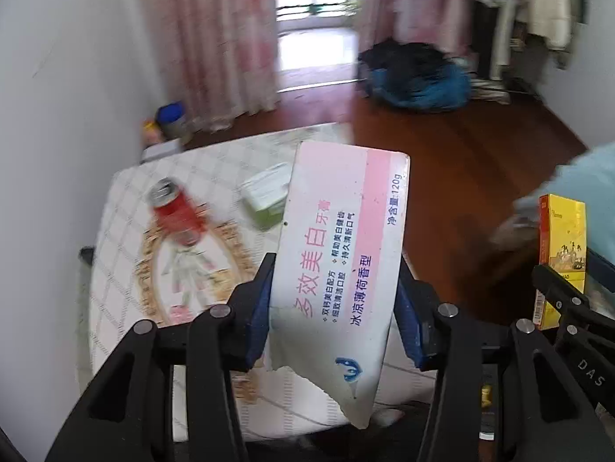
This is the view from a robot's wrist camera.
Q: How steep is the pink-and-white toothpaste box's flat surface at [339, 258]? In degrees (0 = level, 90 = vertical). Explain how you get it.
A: Normal (right, down, forward): (-0.14, -0.07, -0.99)
Up: (-0.03, -0.52, -0.85)
Result: 28 deg
